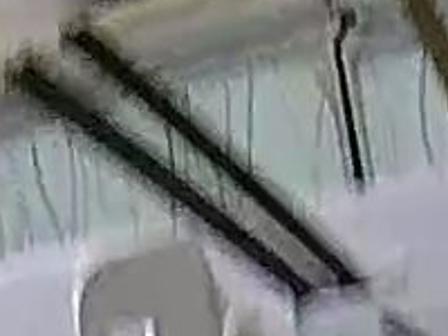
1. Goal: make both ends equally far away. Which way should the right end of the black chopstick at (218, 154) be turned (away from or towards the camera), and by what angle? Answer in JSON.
{"turn": "none", "degrees": 0}
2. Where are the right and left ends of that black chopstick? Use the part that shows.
(359, 288) and (72, 28)
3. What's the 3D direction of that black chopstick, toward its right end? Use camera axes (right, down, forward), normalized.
[0.70, 0.71, 0.00]
